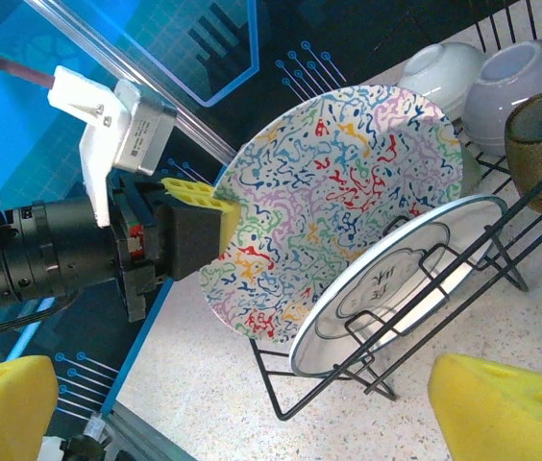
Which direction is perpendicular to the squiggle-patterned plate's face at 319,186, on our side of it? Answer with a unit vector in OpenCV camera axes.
[0.34, 0.51, -0.79]

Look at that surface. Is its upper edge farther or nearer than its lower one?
Nearer

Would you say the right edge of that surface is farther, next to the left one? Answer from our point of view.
Yes

